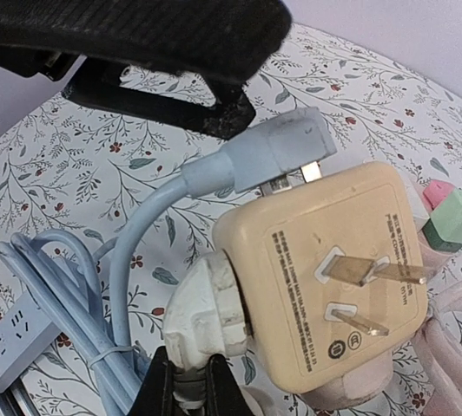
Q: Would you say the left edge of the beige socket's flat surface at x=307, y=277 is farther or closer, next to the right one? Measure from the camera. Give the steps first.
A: Normal (right, down, forward): [0.12, -0.09, -0.99]
Result: closer
